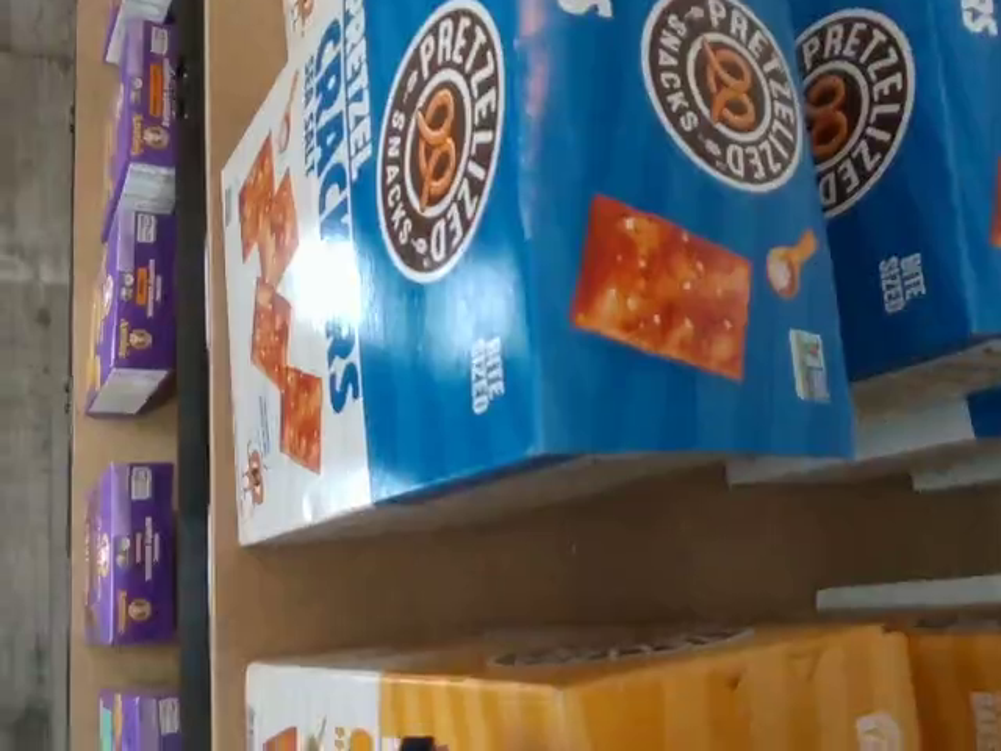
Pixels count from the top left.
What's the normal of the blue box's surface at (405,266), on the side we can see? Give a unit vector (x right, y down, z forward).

(-0.87, -0.06, -0.50)

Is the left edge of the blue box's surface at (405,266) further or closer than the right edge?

Further

